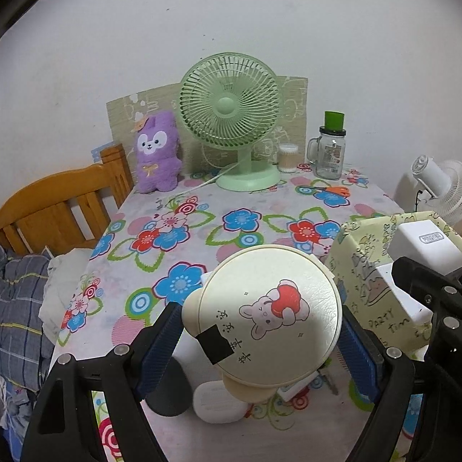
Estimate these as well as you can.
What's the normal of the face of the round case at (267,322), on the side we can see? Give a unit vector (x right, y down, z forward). (-0.28, -0.47, -0.84)
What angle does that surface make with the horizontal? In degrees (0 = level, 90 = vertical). 26 degrees
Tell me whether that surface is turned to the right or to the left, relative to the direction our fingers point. left
